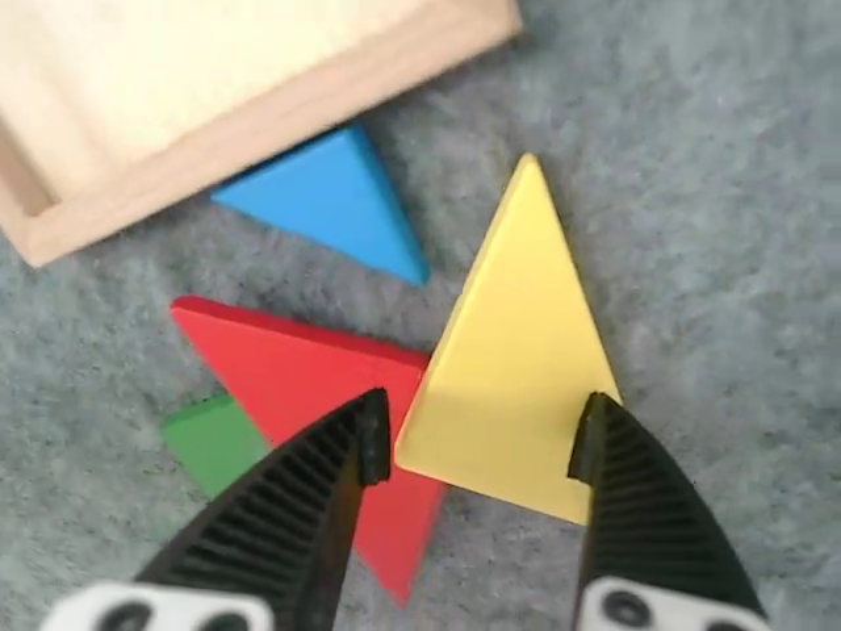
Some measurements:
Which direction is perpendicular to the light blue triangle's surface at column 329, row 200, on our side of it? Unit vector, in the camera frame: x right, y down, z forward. [-0.22, 0.51, -0.83]
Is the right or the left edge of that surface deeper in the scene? The left edge
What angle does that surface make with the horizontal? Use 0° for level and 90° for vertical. 2 degrees
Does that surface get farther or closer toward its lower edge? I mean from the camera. Farther
